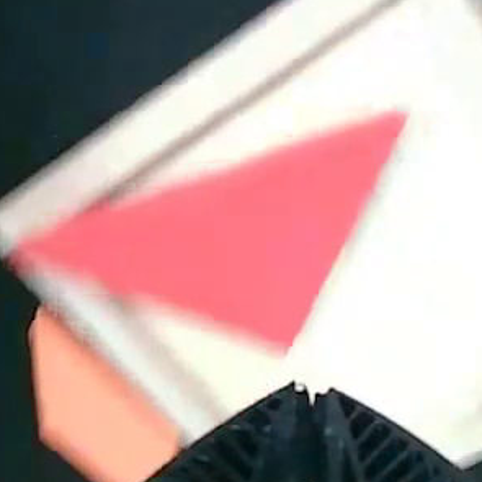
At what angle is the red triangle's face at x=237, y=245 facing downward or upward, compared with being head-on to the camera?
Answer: downward by 19°
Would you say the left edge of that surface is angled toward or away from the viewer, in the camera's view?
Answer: away from the viewer
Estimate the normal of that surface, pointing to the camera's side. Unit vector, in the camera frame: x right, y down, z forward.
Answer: [-0.15, 0.32, -0.94]
